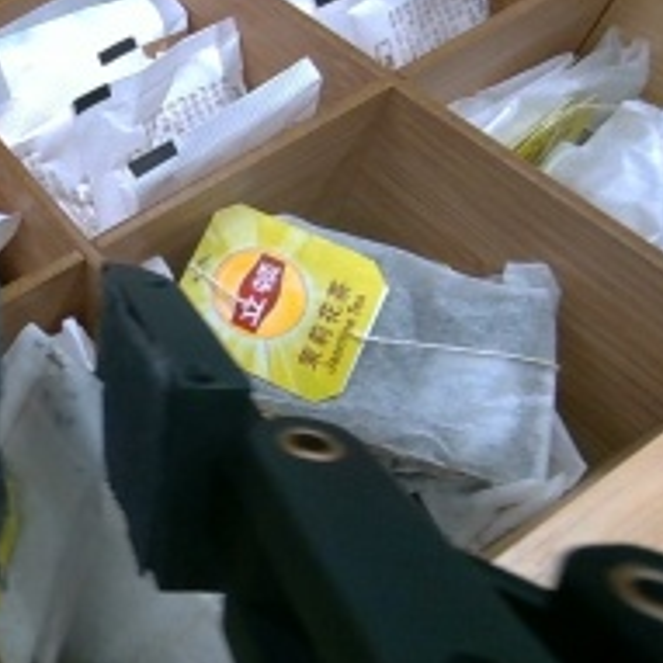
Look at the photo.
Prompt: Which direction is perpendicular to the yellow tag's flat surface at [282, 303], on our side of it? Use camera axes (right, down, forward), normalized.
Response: (0.29, -0.24, -0.93)

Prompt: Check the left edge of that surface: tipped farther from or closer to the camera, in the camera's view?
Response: closer to the camera

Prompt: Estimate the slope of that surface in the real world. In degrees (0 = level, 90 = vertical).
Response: 17°

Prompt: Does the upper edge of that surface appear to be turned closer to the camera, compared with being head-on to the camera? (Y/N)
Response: N

